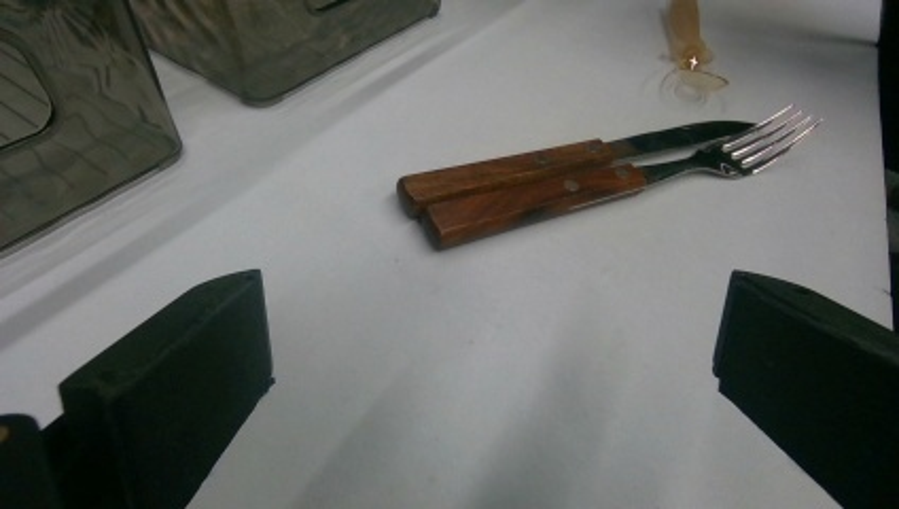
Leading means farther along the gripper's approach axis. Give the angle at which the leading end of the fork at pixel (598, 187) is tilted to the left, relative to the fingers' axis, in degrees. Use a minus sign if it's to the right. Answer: -64
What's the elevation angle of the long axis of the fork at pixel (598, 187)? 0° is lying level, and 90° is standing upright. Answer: 2 deg.
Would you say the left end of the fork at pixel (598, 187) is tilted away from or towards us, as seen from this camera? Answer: Towards.
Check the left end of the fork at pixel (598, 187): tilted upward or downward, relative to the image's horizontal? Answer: Down.
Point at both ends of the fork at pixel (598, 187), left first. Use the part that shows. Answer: (423, 229) and (824, 132)
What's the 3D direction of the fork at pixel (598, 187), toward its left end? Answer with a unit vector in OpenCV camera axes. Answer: (-0.89, 0.24, -0.38)
